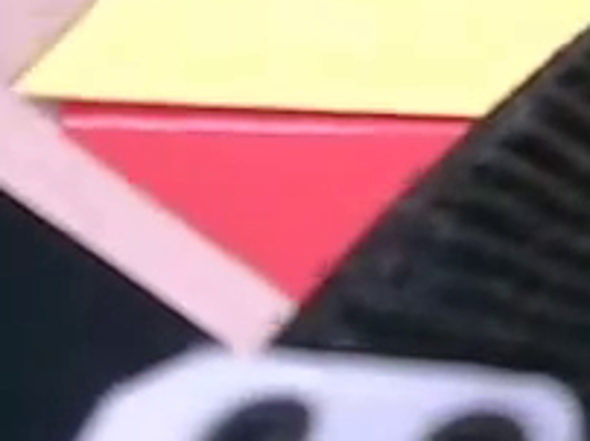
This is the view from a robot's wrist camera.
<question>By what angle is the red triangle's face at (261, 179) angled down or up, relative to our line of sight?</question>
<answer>39 degrees down</answer>
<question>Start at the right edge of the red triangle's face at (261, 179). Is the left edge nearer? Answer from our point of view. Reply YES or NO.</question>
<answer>NO</answer>
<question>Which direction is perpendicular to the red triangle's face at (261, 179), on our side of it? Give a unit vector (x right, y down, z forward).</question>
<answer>[-0.30, 0.61, -0.73]</answer>
